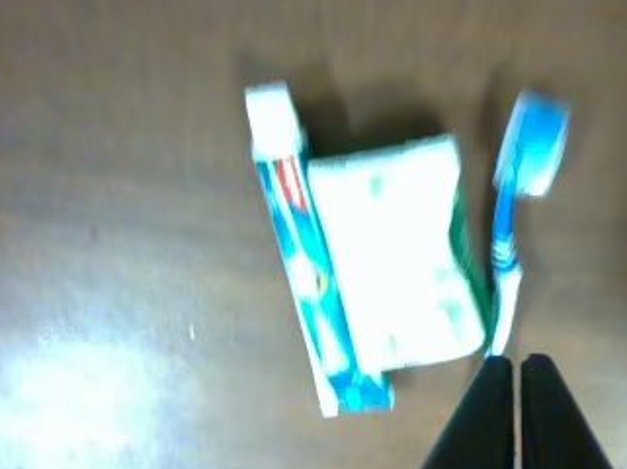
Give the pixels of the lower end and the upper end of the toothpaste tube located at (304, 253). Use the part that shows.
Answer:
(350, 424) and (260, 86)
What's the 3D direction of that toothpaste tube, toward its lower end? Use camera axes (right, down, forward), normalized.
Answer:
(0.25, 0.93, 0.26)
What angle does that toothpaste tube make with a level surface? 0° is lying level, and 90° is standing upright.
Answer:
2 degrees
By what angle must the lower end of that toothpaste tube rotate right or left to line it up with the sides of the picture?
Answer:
turn it 15 degrees left
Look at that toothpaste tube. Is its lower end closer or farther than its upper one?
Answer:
farther
